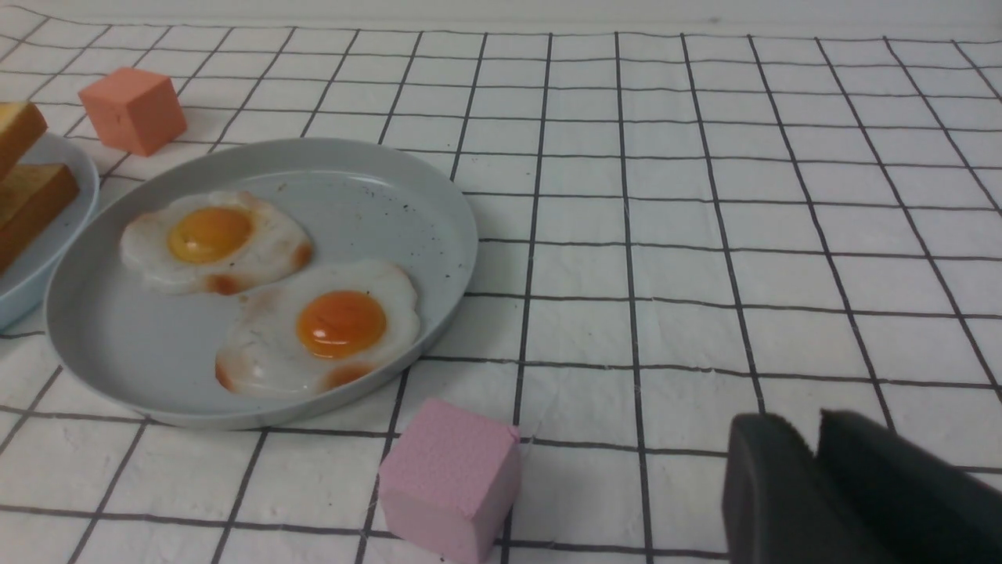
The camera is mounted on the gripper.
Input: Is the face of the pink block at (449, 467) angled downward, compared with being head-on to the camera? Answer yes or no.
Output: No
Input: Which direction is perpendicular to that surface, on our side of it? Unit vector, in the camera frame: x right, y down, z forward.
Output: (-0.05, -0.72, -0.70)
